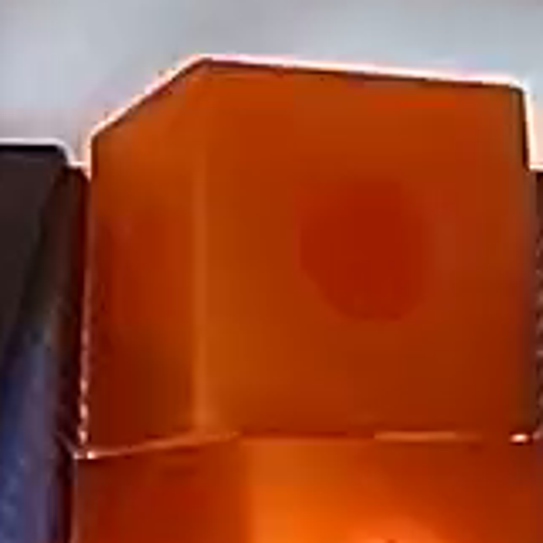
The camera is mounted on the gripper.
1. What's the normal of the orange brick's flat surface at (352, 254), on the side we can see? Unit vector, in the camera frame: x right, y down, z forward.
[0.24, -0.22, -0.94]
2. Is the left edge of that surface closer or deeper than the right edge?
Closer.
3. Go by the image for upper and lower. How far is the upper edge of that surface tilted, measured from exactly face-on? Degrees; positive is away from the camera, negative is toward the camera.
14
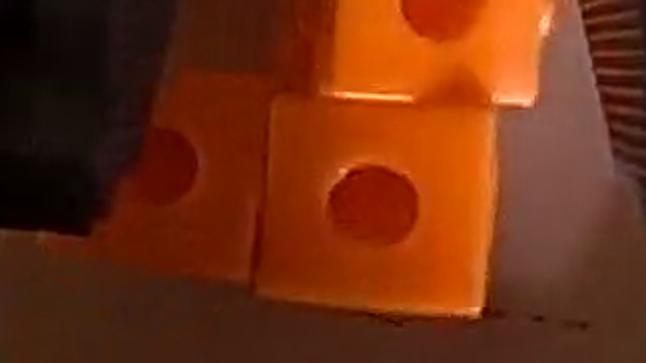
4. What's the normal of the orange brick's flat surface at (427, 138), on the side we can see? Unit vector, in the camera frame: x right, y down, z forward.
[0.08, 0.24, -0.97]
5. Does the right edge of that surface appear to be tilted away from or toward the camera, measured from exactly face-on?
Away.
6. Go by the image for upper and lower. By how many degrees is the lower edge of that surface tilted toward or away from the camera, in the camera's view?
Away by 12°.
